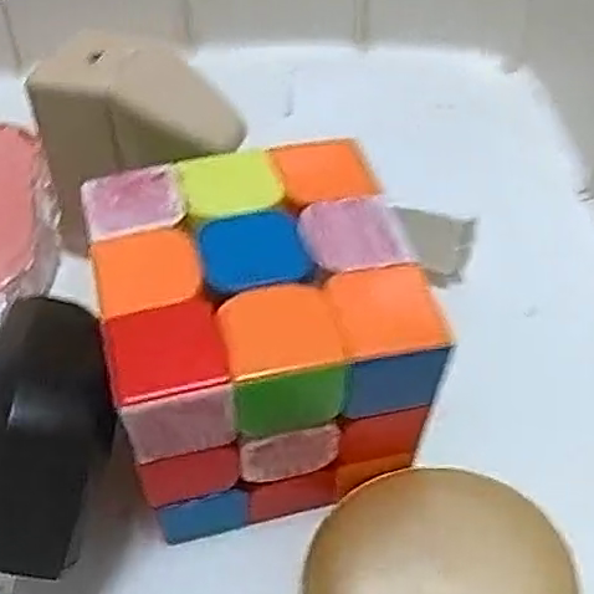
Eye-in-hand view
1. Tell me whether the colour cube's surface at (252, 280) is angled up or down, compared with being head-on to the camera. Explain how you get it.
Normal (right, down, forward): [0.03, -0.63, -0.77]
Result: up
